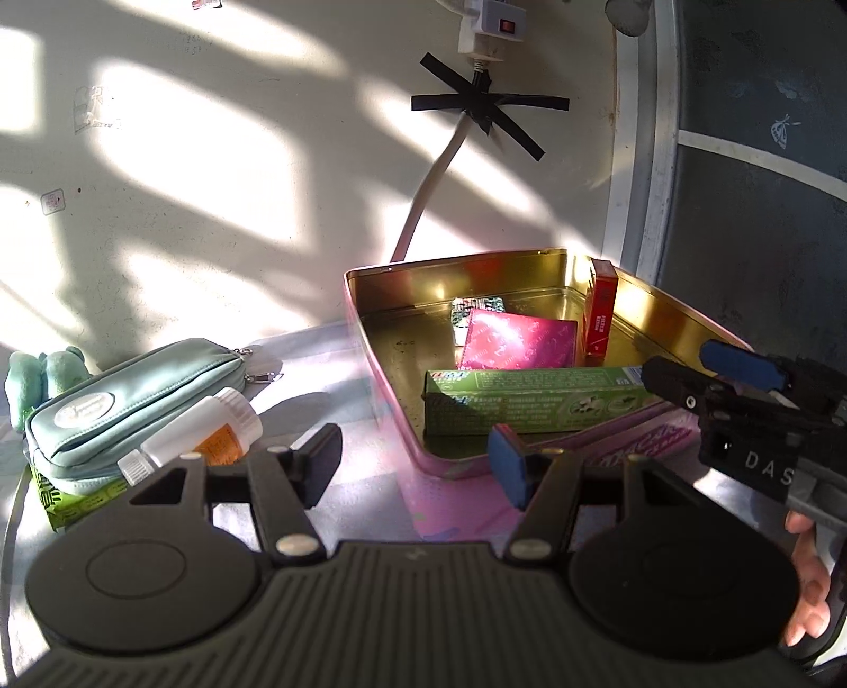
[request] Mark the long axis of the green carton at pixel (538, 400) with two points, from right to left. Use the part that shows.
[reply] (651, 394) and (423, 401)
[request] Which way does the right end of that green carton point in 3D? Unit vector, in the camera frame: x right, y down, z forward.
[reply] [1.00, -0.01, -0.06]
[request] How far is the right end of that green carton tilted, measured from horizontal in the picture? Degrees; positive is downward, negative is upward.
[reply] -2
